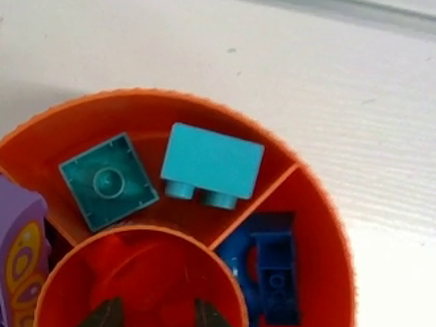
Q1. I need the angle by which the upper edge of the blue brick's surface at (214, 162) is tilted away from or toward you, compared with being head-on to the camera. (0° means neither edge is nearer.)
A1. away by 5 deg

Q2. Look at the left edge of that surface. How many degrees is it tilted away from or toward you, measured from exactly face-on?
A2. toward by 5 deg

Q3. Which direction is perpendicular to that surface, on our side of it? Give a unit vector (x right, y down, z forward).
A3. x=0.09, y=-0.08, z=-0.99

